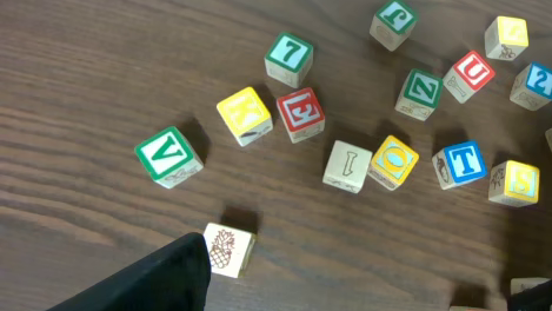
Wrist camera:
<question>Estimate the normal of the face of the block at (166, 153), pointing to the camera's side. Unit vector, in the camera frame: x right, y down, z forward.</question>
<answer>x=-0.05, y=-0.25, z=-0.97</answer>
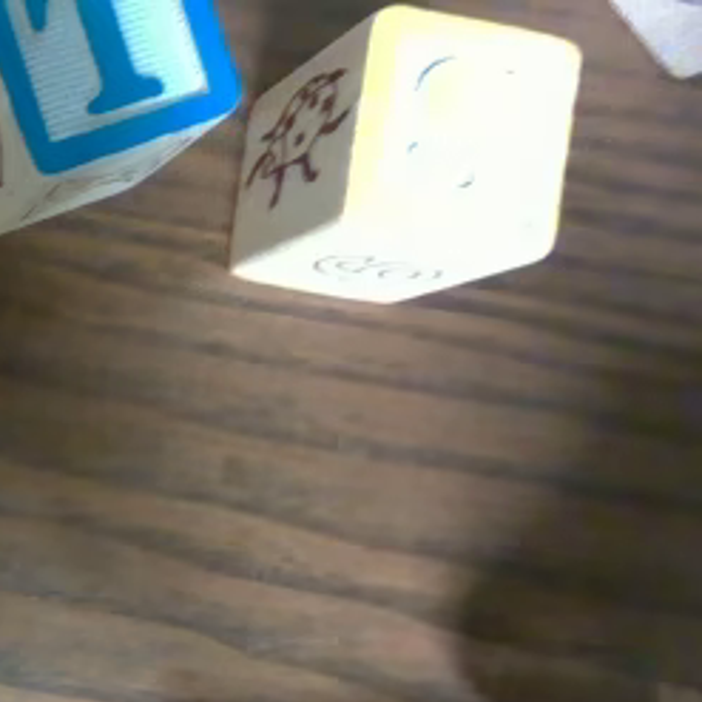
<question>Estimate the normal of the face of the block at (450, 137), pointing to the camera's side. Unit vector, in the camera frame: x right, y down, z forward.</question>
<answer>x=0.57, y=-0.11, z=-0.82</answer>
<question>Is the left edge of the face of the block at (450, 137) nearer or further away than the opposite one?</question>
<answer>nearer</answer>
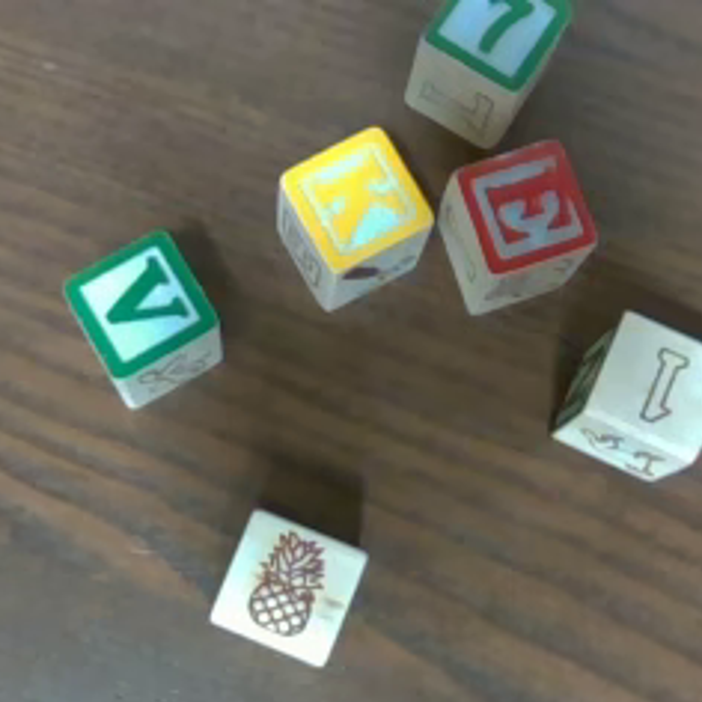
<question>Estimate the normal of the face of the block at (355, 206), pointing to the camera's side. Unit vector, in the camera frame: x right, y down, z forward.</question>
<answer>x=0.09, y=-0.25, z=-0.96</answer>
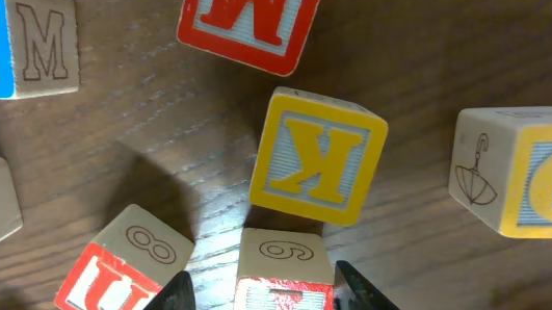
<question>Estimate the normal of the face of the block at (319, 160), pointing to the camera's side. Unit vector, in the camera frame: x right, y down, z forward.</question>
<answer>x=-0.03, y=0.24, z=-0.97</answer>
